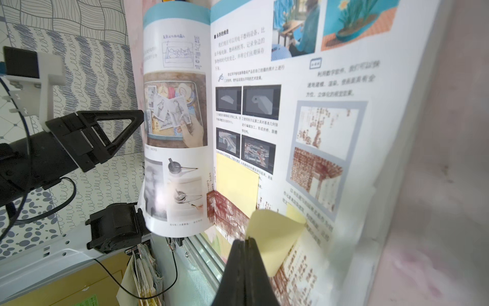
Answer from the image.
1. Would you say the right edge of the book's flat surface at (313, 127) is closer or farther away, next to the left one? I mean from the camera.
Closer.
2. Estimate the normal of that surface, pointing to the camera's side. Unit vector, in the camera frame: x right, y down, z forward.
[-0.75, 0.18, -0.64]
